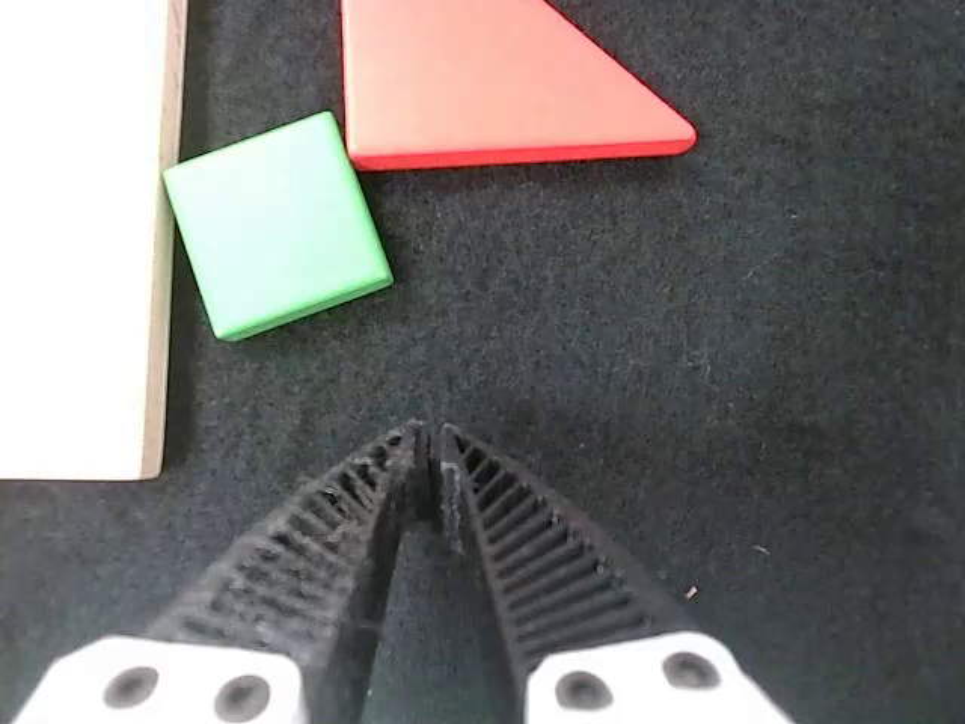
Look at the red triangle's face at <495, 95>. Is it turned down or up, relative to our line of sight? Up
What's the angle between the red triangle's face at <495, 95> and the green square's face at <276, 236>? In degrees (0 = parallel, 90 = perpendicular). 2°
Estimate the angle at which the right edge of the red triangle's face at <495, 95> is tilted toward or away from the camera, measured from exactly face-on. Away from the camera by 1°
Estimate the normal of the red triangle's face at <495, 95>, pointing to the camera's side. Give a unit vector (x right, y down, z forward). [0.00, -0.14, -0.99]
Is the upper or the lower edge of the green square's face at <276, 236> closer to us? The lower edge
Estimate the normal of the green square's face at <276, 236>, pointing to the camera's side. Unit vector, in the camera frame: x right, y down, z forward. [-0.02, -0.10, -0.99]
